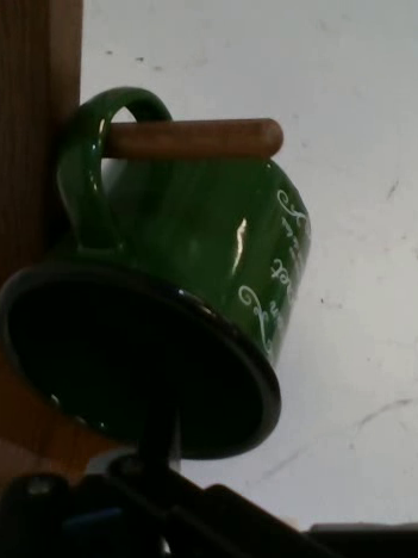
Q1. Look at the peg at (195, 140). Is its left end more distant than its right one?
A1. Yes.

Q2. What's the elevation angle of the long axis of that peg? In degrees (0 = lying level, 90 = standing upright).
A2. 32°.

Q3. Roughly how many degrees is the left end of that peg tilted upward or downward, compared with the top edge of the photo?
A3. 2° down.

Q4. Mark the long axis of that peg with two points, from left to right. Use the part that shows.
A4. (107, 142) and (282, 137)

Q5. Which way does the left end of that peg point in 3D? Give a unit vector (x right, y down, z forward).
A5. x=-0.87, y=-0.07, z=0.50

